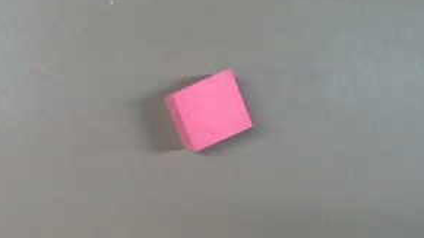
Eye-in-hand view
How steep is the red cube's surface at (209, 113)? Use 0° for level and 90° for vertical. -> 0 degrees.
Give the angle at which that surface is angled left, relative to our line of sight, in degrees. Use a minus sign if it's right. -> -11
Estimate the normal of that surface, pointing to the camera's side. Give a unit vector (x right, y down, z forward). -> (0.19, -0.01, -0.98)
